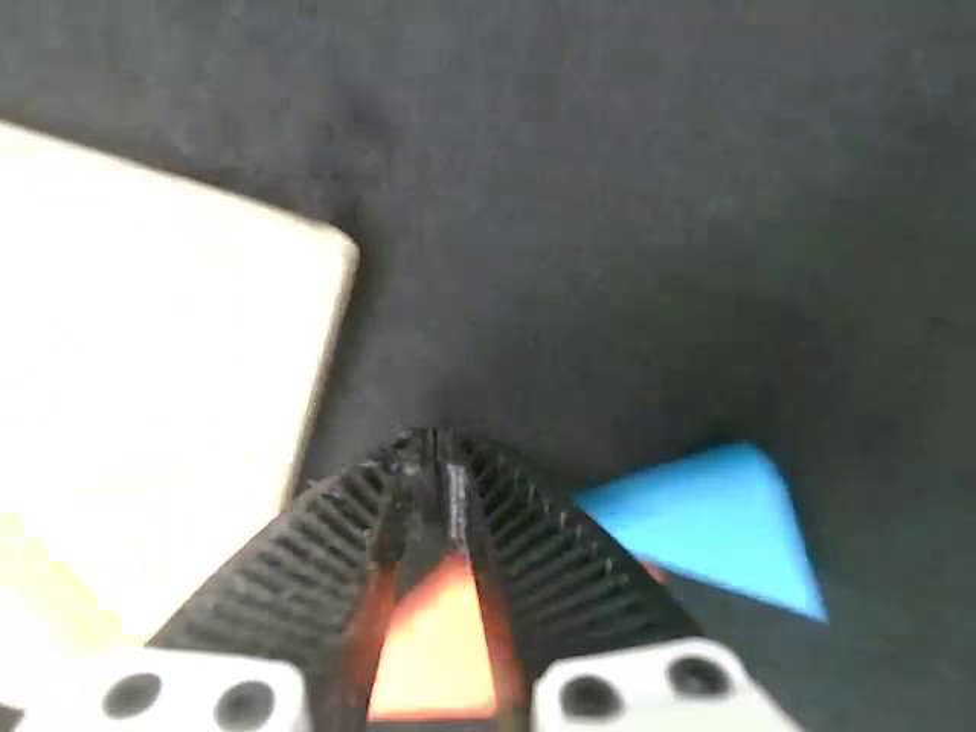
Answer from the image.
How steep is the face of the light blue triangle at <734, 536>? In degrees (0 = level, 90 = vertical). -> 3°
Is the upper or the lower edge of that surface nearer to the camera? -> upper
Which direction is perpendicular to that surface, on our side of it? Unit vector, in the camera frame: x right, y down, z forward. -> [-0.01, 0.40, -0.92]
